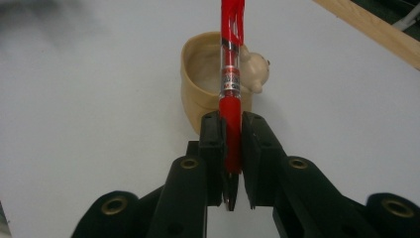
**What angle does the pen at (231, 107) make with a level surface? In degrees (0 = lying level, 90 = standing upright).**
17 degrees

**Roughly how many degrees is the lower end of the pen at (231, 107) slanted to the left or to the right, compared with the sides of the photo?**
right by 1 degree

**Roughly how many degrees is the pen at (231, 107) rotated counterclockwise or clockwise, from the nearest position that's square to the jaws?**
0 degrees

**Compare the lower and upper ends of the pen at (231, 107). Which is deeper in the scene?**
upper

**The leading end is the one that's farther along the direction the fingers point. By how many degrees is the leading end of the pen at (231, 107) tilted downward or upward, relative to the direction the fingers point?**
up by 62 degrees

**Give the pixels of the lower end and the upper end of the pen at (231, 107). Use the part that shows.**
(232, 209) and (230, 0)

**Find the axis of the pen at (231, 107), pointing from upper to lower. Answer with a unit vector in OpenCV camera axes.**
[-0.01, 0.98, -0.19]

